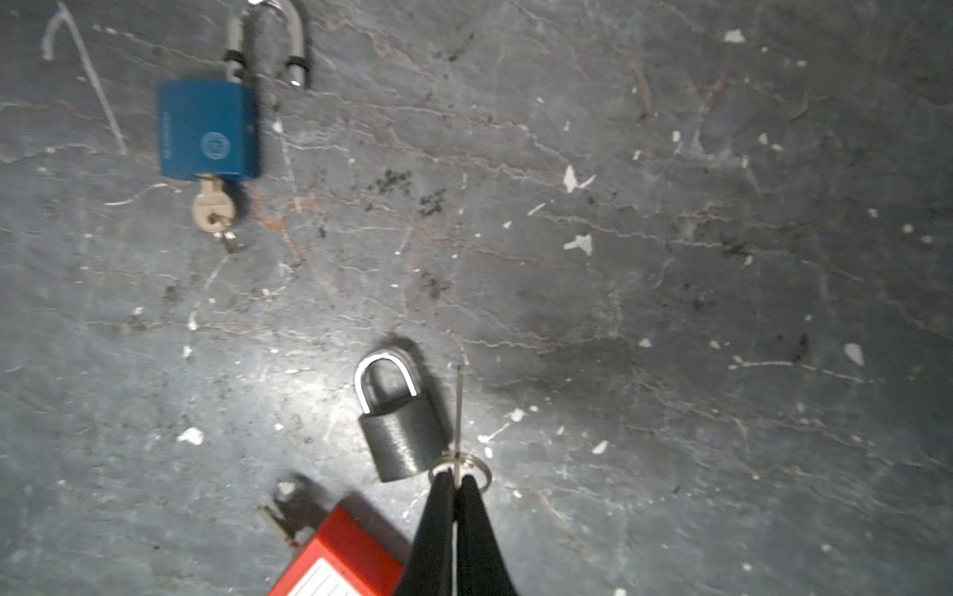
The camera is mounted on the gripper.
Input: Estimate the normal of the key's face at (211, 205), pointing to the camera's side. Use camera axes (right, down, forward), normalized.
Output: x=-0.03, y=0.09, z=-1.00
